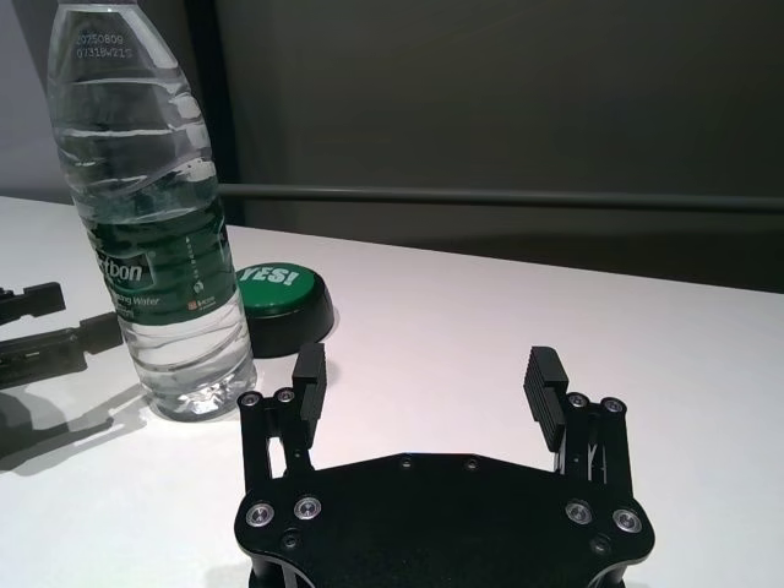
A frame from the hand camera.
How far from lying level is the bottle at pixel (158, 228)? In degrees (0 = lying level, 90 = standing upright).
90 degrees.
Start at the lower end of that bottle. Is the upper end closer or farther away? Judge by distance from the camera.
Closer.
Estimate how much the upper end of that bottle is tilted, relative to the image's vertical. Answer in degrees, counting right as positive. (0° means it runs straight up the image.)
-15
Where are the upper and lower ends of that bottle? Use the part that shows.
(97, 0) and (209, 417)
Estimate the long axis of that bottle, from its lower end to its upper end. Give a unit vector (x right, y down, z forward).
[0.00, -0.86, -0.50]
